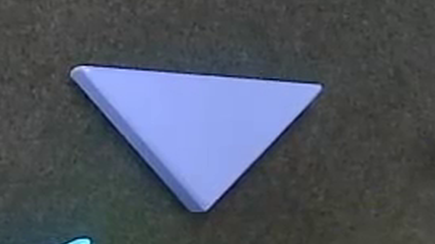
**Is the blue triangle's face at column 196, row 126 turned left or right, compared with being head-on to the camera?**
Right.

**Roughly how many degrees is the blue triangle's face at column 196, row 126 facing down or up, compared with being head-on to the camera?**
9° up.

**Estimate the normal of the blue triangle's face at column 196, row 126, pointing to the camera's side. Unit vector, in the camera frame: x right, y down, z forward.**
x=0.49, y=-0.14, z=-0.86

